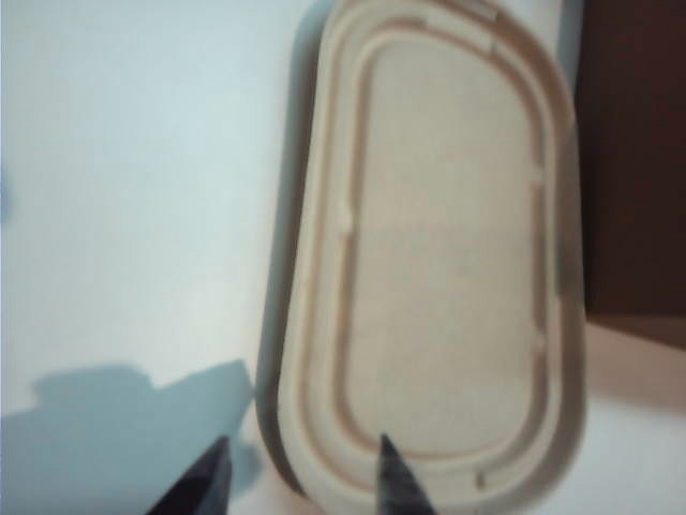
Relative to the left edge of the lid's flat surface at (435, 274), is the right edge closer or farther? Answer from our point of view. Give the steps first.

Normal (right, down, forward): (0.47, -0.09, -0.88)
Result: farther

